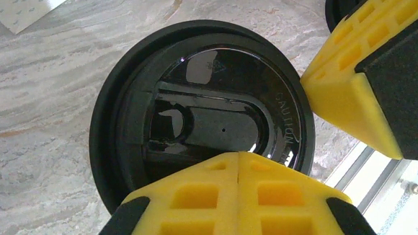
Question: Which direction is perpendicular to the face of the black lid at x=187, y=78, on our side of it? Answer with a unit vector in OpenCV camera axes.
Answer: (0.29, -0.05, -0.96)

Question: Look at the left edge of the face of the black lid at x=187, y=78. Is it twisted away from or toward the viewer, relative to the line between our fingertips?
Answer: Toward.

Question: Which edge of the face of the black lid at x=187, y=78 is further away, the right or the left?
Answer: Right.

